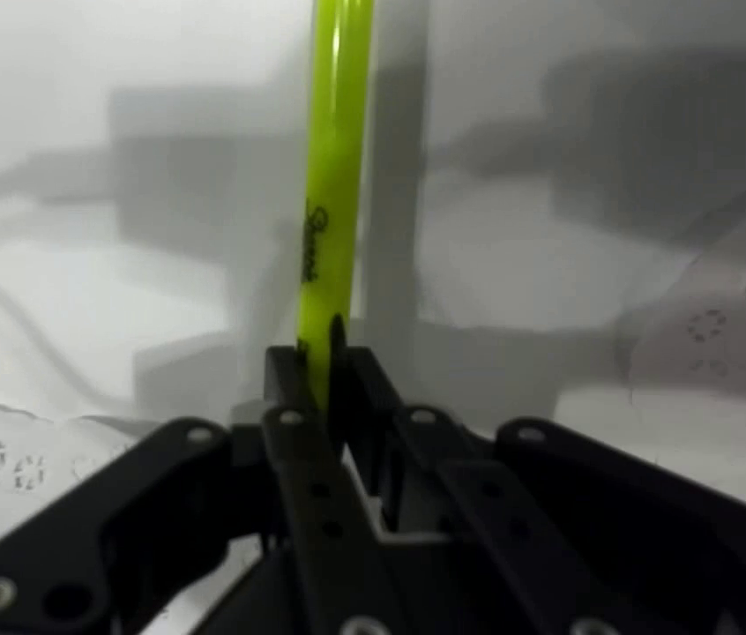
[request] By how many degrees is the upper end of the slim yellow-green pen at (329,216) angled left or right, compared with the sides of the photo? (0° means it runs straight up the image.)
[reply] right by 5 deg
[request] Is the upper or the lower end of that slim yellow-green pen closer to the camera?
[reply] the upper end
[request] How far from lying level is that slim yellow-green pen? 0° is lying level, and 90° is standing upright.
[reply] 6 deg
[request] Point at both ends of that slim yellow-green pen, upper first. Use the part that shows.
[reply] (350,0) and (311,411)
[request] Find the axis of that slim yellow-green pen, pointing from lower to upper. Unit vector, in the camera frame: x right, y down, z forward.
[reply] [0.11, -0.95, -0.29]
